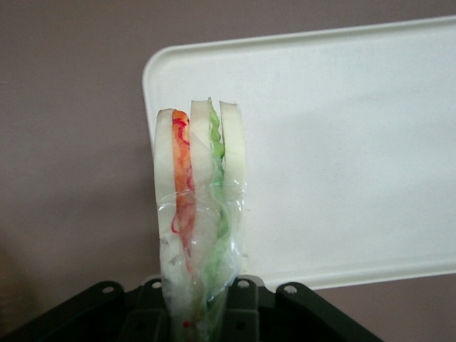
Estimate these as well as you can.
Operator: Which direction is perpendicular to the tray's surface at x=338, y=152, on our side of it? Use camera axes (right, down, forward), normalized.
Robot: (0.02, 0.12, -0.99)
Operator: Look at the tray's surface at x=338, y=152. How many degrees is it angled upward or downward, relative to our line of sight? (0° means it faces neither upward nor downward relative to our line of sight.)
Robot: 3 deg down
